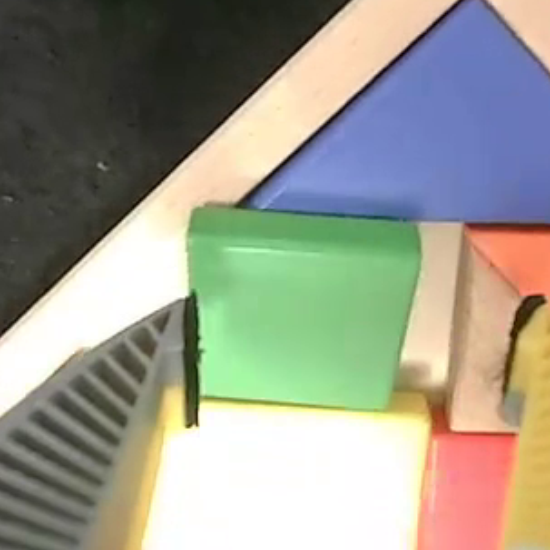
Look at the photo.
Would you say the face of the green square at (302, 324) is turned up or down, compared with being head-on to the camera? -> down
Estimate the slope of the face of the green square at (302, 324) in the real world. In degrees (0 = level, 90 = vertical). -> 10 degrees
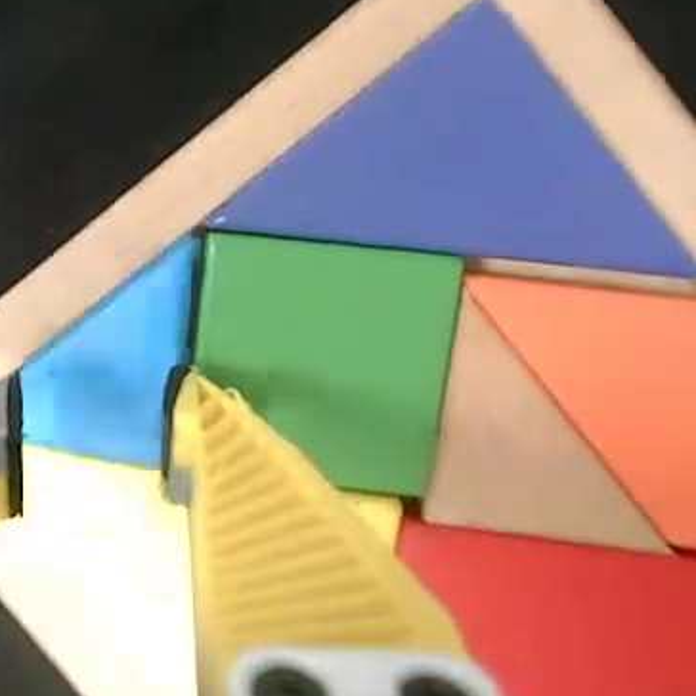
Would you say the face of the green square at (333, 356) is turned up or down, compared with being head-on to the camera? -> down
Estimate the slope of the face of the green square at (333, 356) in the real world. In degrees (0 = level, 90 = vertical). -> 3 degrees
